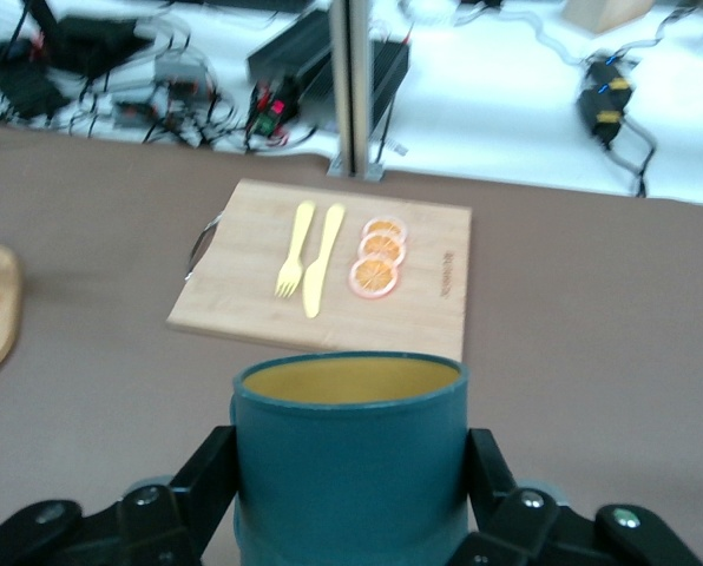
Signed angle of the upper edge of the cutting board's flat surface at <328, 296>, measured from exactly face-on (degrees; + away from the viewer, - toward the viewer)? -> 35
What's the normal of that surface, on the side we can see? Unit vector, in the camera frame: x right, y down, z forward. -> (-0.04, -0.59, -0.80)
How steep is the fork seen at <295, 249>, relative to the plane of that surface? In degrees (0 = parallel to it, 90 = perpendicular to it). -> 0°
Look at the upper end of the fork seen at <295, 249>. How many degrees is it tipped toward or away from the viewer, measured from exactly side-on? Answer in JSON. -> {"direction": "away", "degrees": 39}
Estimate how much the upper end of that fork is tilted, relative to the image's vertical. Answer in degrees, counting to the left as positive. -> -13
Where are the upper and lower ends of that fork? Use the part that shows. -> <307, 200> and <284, 298>
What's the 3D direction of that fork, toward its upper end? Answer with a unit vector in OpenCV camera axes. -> (0.11, -0.81, 0.58)
